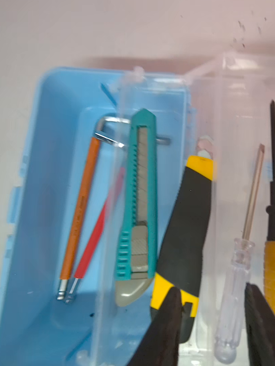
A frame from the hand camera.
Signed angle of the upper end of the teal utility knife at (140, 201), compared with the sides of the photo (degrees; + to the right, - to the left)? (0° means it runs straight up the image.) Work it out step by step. Ends: upper (144, 109); lower (135, 305)
Result: 3
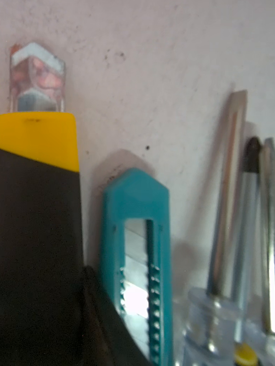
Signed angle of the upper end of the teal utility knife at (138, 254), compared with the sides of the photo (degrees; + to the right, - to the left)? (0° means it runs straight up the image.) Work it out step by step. Ends: upper (131, 168); lower (146, 363)
Result: -4
